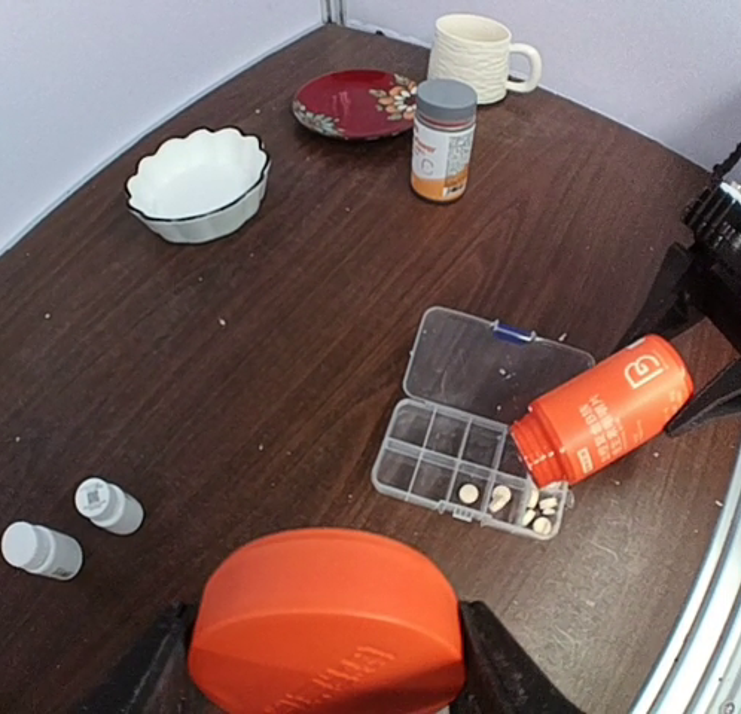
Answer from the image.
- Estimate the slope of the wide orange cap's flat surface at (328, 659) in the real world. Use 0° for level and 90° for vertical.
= 48 deg
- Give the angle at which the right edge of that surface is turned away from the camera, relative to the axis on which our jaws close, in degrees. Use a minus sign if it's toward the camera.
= -2
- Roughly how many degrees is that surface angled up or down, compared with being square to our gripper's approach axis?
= 5 deg up
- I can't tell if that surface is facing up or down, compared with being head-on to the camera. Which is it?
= Down
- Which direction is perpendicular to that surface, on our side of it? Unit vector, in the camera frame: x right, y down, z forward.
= x=0.04, y=0.31, z=-0.95
